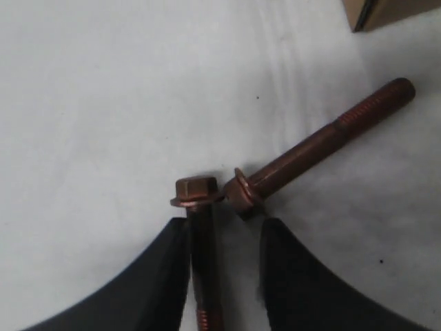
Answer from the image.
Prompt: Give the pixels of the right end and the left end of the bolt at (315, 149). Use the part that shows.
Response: (412, 84) and (231, 205)

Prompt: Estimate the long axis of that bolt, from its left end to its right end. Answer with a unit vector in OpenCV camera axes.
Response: [0.83, -0.56, -0.06]

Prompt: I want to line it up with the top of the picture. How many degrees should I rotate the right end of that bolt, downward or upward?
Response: turn it 34 degrees downward

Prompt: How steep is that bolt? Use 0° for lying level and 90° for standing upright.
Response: 6 degrees

